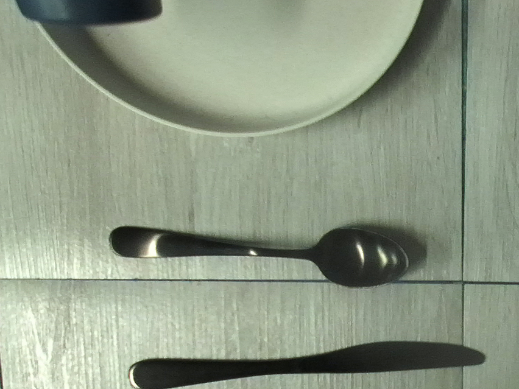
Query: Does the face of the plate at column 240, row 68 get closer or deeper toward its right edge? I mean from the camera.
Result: Closer.
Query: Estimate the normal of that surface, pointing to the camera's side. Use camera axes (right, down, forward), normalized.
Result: [-0.24, -0.03, -0.97]
